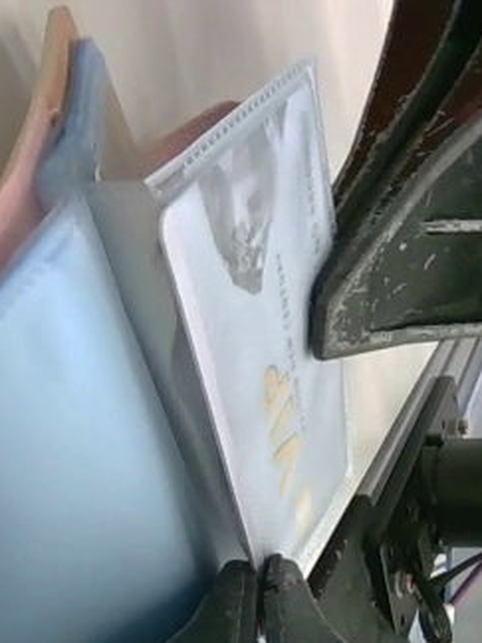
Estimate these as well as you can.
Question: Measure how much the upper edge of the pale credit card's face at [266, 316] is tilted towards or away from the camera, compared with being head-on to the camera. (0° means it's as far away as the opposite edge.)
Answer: 4 deg towards the camera

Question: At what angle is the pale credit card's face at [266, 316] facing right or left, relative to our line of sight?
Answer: 66 deg right

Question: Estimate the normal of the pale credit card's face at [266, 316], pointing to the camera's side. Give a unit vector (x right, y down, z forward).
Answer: (0.90, 0.03, -0.44)

